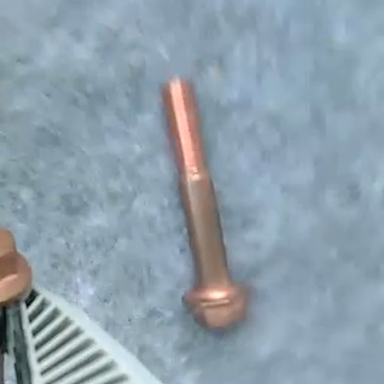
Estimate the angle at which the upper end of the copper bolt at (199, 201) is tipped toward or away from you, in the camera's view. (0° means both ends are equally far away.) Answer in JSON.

{"direction": "toward", "degrees": 5}

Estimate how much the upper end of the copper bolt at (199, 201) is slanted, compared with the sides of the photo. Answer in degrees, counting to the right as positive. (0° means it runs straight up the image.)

-10

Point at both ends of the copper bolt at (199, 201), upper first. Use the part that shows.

(177, 78) and (223, 327)

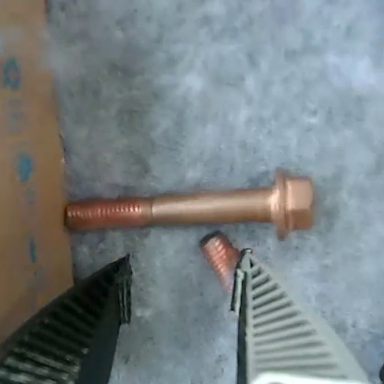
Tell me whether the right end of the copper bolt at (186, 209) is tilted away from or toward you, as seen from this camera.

Toward

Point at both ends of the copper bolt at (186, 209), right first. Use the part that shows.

(314, 200) and (64, 218)

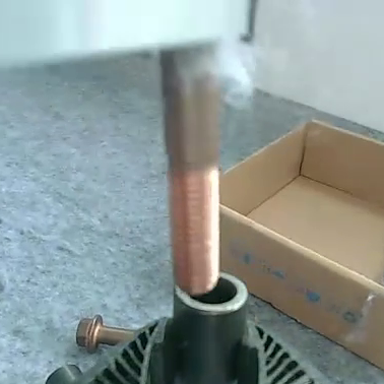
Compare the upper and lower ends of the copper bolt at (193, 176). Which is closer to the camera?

The upper end

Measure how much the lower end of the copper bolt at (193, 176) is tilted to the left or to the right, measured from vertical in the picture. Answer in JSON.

{"direction": "right", "degrees": 2}

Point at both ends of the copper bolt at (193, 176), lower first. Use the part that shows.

(197, 294) and (187, 46)

